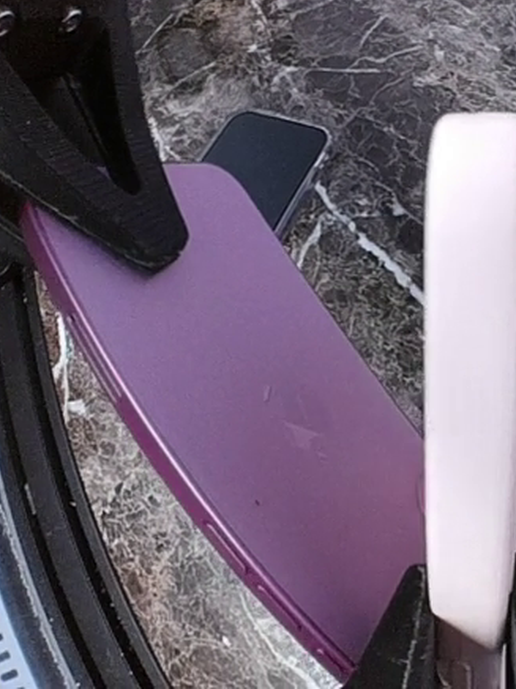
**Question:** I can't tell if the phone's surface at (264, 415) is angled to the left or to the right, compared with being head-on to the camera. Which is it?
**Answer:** right

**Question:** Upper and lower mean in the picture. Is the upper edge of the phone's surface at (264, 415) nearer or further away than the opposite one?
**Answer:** further away

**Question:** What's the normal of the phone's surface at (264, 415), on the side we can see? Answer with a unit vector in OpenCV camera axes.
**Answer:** x=0.52, y=-0.52, z=-0.68

